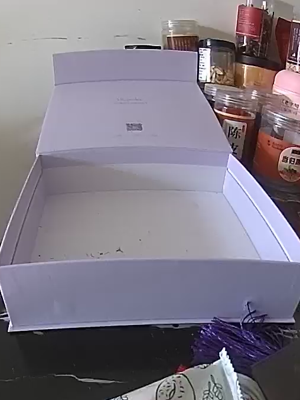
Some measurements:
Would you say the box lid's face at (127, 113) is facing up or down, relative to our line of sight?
up
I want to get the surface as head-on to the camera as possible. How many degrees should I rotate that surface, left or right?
turn it 1° left
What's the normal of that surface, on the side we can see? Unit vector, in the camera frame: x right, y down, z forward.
[0.06, -0.76, -0.65]
